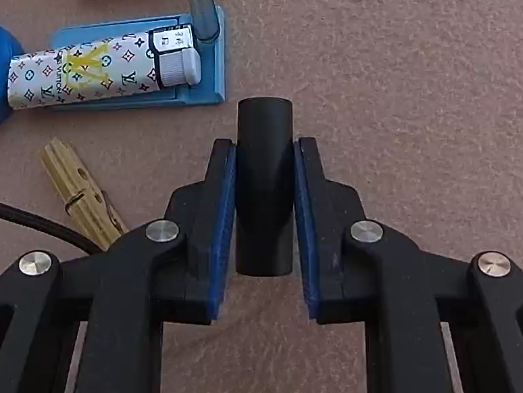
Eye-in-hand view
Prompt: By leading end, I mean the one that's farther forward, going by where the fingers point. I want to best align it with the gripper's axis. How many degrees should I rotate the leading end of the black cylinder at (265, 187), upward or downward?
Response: Turn it downward by 58°

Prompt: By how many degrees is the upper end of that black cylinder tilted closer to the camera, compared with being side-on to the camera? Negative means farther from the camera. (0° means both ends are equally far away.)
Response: 2

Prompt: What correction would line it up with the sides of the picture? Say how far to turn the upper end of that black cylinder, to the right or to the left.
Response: Turn it to the left by 1°

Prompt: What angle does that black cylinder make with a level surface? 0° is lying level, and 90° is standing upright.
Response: 7°

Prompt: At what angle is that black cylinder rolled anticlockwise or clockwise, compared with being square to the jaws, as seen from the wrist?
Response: Clockwise by 1°

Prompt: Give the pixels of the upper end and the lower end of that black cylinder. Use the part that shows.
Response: (266, 98) and (263, 276)

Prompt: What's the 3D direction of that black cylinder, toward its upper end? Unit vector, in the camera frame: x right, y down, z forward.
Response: x=0.02, y=-1.00, z=-0.06

